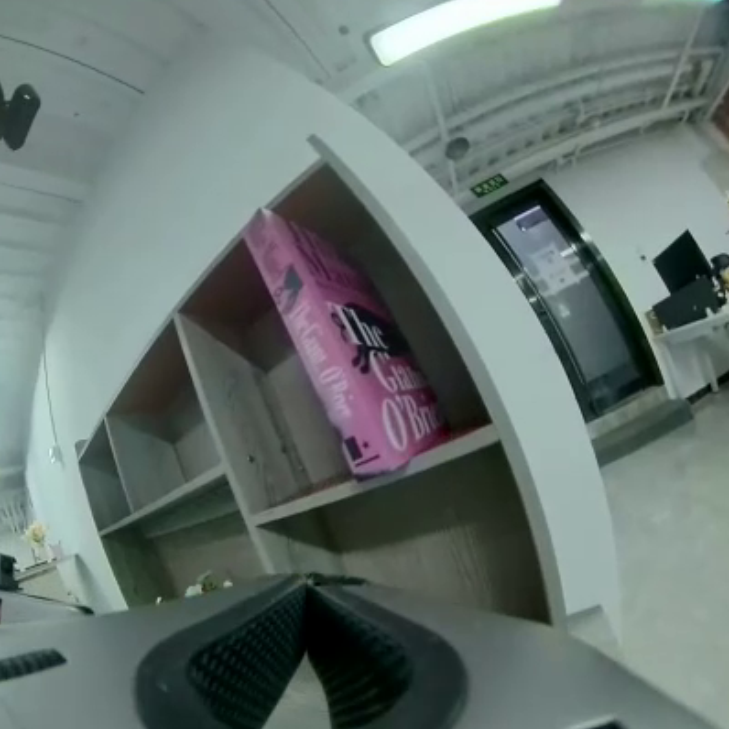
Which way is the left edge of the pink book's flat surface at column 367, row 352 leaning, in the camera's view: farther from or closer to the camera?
Closer
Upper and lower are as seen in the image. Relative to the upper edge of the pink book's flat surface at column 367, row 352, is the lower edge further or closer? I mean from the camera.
Closer
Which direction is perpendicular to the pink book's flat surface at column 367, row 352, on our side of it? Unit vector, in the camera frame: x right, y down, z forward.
(0.76, -0.50, -0.41)
